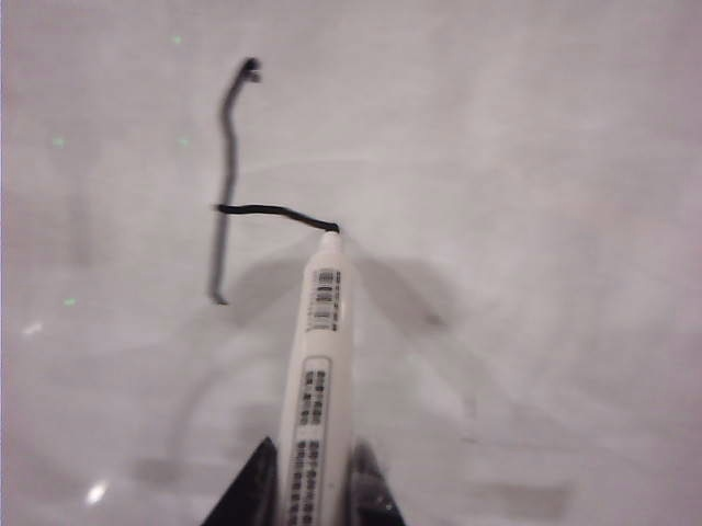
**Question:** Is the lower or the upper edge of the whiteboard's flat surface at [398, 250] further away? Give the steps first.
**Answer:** Normal (right, down, forward): x=-0.10, y=0.40, z=-0.91
Result: The lower edge.

